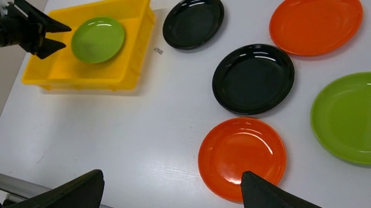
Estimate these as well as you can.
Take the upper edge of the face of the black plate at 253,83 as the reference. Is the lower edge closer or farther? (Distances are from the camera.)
Closer.
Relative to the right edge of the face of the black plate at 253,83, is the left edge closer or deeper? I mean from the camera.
Deeper.
